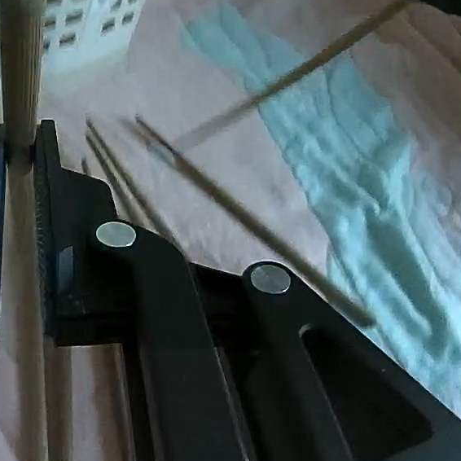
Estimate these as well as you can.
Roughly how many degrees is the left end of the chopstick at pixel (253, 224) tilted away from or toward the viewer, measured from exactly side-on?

away from the viewer by 1°

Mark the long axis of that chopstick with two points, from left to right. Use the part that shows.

(133, 120) and (371, 325)

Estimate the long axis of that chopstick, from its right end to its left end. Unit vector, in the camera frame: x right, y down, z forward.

x=-0.74, y=-0.67, z=0.04

